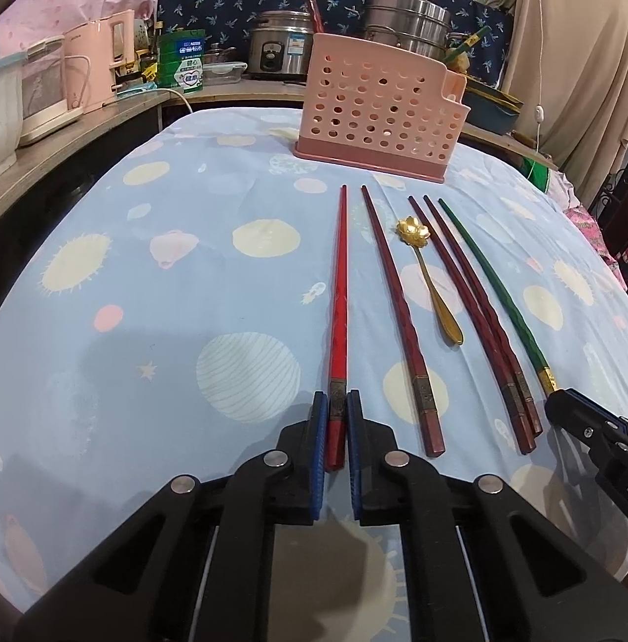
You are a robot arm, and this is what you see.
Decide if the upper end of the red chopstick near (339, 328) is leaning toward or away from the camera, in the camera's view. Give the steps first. Ends: upper (344, 184); lower (334, 471)
Axis, lower to upper (right, down, forward): [0.08, -0.76, 0.65]
Result: Away.
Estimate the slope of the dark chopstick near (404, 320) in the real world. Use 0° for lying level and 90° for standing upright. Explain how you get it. Ends: lower (436, 456); upper (362, 185)
Axis, upper to lower (right, down, forward): [0.03, 0.78, -0.63]
Up: [0.11, -0.62, -0.78]
Result: 1 degree.
